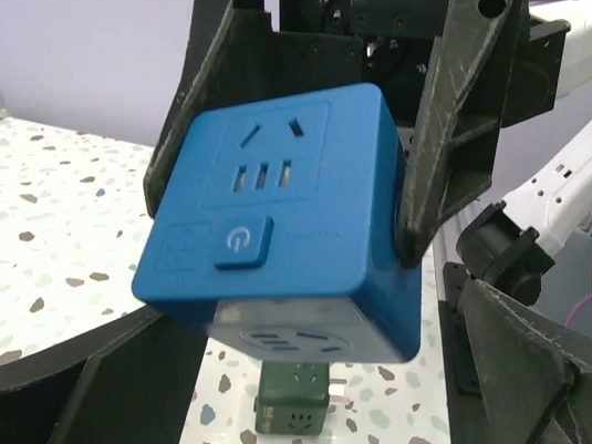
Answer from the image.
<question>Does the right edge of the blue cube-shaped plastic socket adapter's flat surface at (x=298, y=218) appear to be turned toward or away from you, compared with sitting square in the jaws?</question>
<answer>toward me</answer>
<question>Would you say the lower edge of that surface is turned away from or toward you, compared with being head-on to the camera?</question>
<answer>toward me</answer>
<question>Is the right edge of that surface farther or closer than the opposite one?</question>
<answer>closer</answer>
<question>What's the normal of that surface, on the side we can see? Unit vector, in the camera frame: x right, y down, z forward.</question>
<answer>[-0.40, -0.50, -0.77]</answer>
